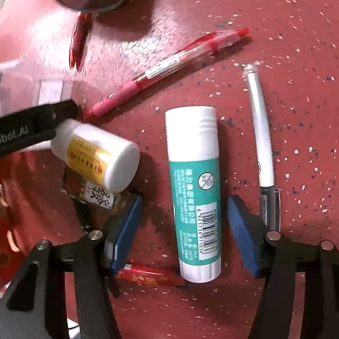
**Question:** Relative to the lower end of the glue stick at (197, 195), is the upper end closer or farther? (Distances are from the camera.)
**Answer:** closer

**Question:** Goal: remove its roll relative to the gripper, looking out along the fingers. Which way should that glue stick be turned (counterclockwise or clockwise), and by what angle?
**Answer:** turn it 6 deg clockwise

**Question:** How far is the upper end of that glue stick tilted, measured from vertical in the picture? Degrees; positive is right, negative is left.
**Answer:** -5

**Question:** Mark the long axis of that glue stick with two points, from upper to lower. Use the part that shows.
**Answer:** (189, 106) and (203, 283)

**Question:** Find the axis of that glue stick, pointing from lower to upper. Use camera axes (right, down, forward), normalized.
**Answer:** x=-0.10, y=-0.98, z=-0.15

